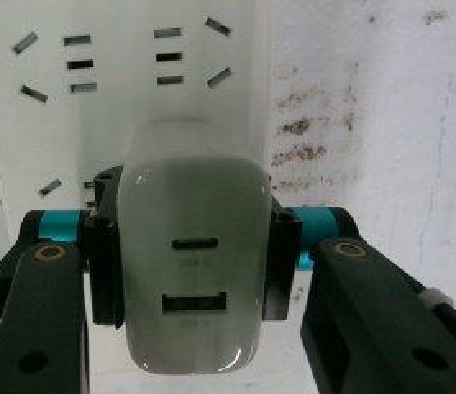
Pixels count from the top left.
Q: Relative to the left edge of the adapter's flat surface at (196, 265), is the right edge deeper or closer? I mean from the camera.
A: deeper
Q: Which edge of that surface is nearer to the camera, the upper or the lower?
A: upper
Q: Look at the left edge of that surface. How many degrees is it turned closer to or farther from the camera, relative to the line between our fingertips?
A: 0°
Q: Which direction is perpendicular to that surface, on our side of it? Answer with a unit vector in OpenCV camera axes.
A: [0.22, 0.30, -0.93]
